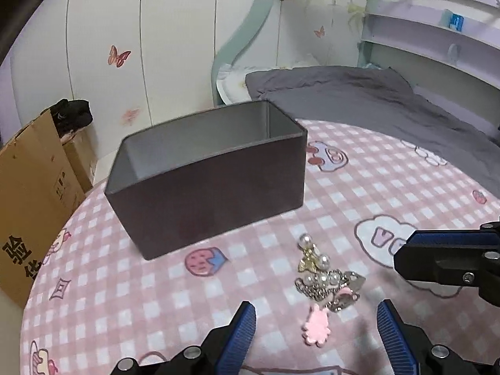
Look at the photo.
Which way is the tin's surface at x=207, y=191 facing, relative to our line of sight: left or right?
Right
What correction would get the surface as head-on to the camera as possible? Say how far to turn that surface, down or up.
Turn it up by 34°
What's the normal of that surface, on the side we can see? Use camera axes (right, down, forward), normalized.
x=0.30, y=0.55, z=-0.78
